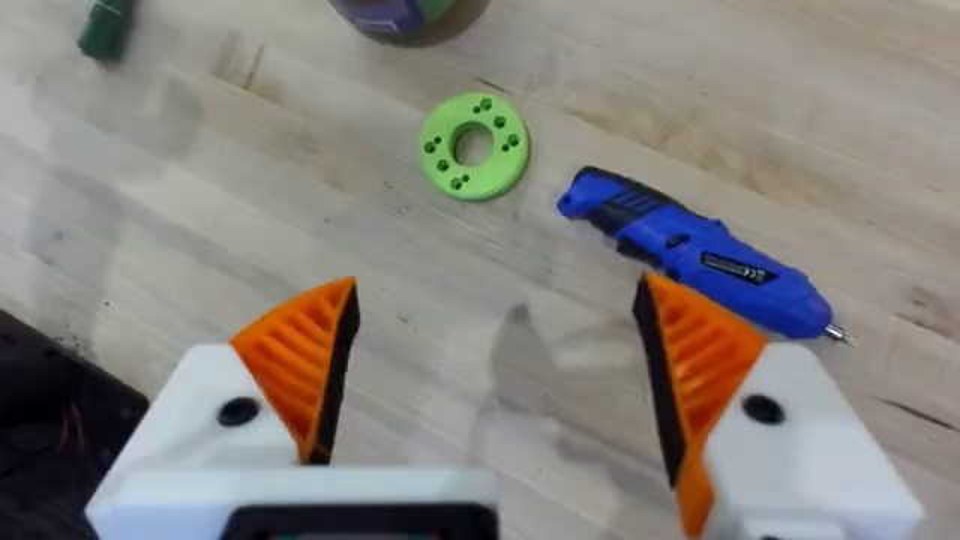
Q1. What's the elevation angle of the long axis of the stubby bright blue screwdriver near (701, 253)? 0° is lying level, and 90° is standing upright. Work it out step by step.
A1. Ends: left (572, 178); right (853, 341)
Axis, right to left (right, down, forward): (-0.82, -0.53, 0.22)
Up: (-0.18, -0.07, -0.98)
Result: 2°

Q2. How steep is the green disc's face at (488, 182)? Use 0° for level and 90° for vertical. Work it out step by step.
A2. Normal (right, down, forward): (-0.18, -0.07, -0.98)
Up: (-0.18, -0.07, -0.98)
Result: 0°

